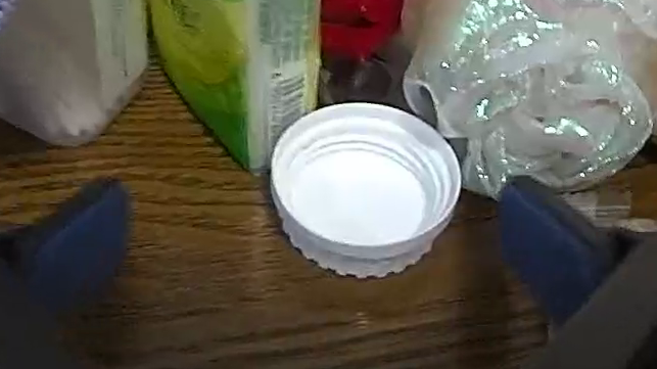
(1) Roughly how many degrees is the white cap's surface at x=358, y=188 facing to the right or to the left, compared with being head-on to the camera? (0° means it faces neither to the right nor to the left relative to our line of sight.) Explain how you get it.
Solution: Normal (right, down, forward): [0.08, -0.52, -0.85]
Result: 8° right
